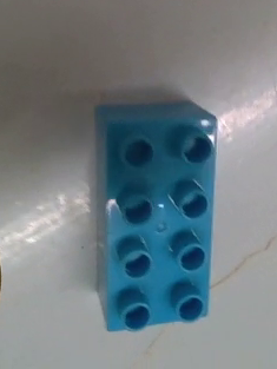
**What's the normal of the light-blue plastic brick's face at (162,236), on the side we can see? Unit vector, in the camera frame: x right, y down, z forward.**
(0.21, 0.37, -0.90)

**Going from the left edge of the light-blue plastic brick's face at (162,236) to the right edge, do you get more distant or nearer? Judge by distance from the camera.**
more distant

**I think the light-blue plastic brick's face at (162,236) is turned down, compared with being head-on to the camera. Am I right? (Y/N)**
Y

